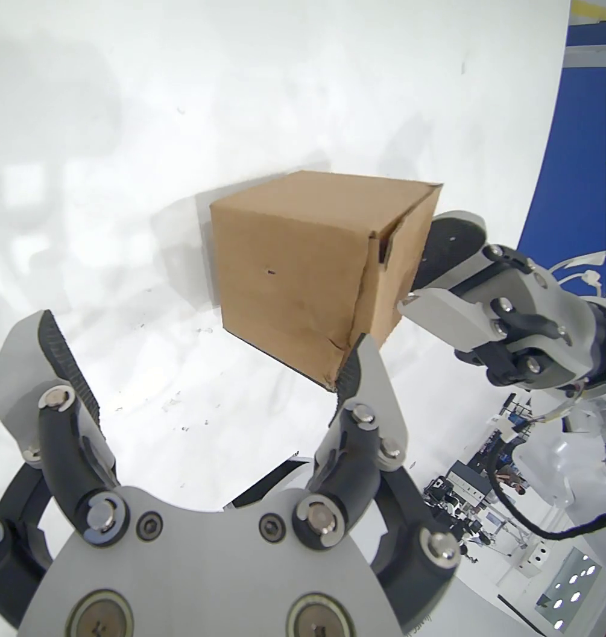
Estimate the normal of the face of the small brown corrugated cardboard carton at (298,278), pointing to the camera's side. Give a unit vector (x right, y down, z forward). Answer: (-0.48, 0.48, -0.73)
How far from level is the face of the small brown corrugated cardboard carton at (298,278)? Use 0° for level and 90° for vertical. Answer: 74 degrees.
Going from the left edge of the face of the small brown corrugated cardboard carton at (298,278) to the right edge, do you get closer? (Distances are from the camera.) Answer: Yes.
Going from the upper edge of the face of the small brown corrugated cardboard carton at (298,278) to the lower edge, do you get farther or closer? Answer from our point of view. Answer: Farther.
